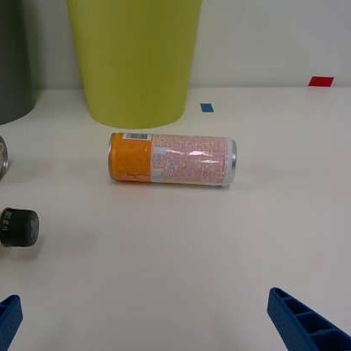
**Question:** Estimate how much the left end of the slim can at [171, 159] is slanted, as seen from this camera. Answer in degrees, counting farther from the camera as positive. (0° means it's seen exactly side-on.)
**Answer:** 1

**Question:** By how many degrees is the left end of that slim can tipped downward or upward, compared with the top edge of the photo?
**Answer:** 4 degrees up

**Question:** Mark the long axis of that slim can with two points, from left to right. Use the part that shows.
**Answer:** [108, 156] and [236, 163]

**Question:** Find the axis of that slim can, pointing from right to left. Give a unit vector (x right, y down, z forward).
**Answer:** (-1.00, -0.07, -0.01)

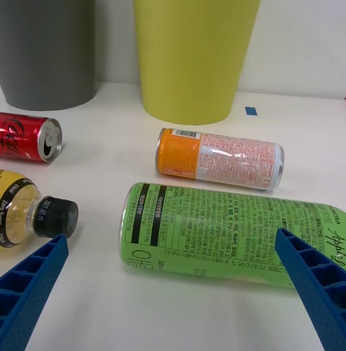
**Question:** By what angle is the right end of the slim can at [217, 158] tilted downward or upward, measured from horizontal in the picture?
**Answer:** 9 degrees down

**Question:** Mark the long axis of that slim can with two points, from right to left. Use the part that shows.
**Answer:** [282, 169] and [156, 148]

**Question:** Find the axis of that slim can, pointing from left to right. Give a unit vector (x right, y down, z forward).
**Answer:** (0.98, 0.17, -0.13)

